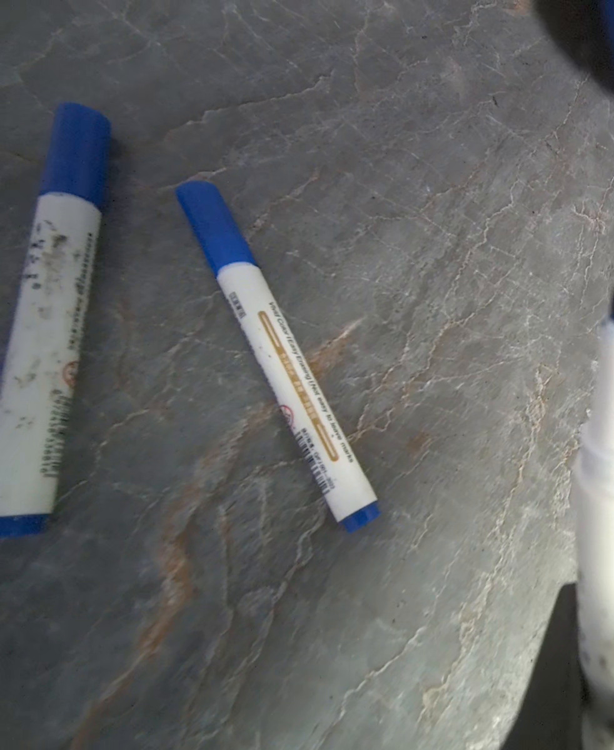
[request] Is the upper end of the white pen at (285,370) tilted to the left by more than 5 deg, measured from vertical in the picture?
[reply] Yes.
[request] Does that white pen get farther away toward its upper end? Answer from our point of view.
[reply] Yes.
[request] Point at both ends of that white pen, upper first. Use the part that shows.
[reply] (190,181) and (363,525)
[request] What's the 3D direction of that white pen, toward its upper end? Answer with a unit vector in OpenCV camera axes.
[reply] (-0.38, -0.87, 0.31)
